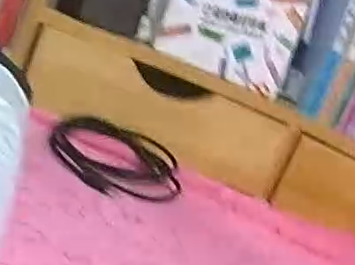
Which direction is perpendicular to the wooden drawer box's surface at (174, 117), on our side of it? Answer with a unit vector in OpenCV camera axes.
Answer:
x=0.25, y=0.19, z=-0.95
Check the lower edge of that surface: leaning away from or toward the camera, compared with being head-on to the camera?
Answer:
away
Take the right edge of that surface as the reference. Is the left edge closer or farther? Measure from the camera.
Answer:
closer
